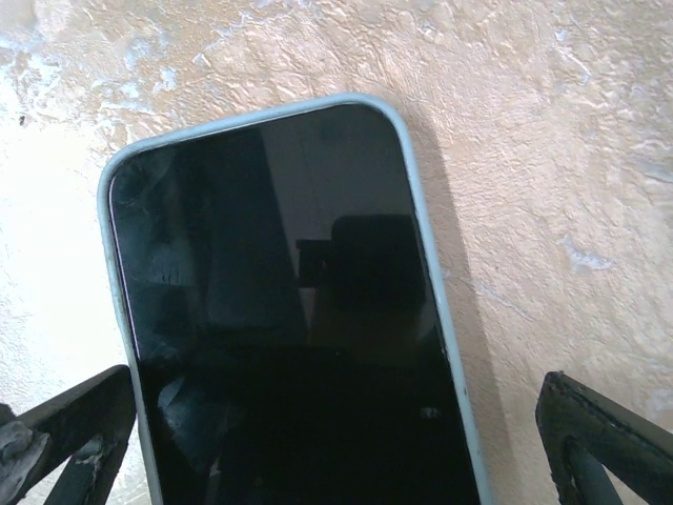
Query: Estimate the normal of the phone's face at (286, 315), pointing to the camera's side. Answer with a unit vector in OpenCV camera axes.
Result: (-0.05, -0.02, -1.00)
